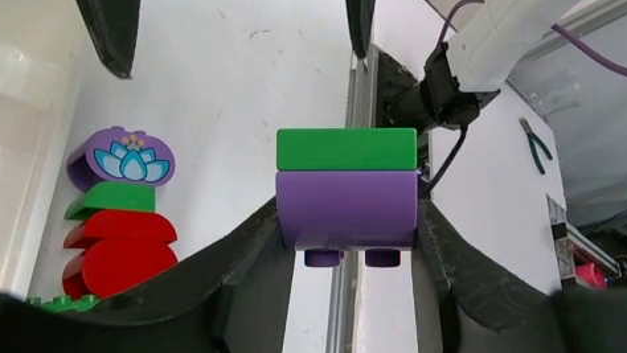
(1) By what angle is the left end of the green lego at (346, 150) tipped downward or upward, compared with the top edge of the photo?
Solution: down by 1 degree
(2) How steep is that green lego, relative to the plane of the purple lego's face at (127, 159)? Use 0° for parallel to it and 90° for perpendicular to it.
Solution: 49 degrees
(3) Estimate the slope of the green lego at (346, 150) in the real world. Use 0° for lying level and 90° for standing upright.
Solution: 49 degrees
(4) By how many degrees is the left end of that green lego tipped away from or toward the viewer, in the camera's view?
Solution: away by 4 degrees
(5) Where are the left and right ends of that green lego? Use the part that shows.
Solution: (277, 151) and (416, 150)
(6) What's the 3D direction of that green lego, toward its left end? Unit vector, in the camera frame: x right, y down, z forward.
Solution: x=-0.99, y=0.01, z=0.13
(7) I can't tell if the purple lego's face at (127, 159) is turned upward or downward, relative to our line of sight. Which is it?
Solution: up
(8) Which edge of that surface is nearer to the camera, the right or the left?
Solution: left
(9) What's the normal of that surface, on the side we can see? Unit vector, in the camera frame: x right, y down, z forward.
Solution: x=0.66, y=-0.33, z=-0.68
